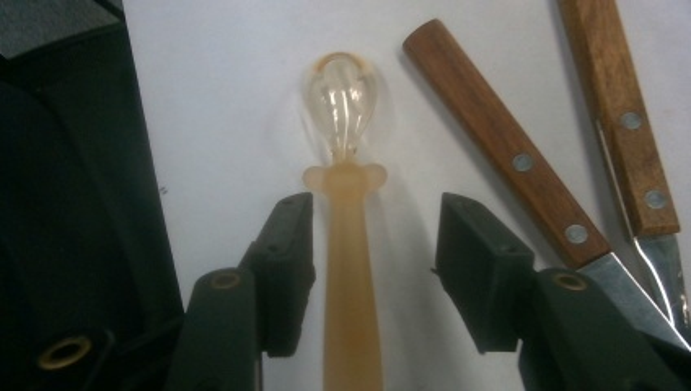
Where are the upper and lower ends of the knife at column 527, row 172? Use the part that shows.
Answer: column 415, row 29 and column 671, row 355
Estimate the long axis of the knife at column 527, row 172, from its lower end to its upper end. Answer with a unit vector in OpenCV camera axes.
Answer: x=-0.53, y=-0.82, z=0.21
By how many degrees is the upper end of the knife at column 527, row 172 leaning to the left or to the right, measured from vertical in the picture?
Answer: 38° left
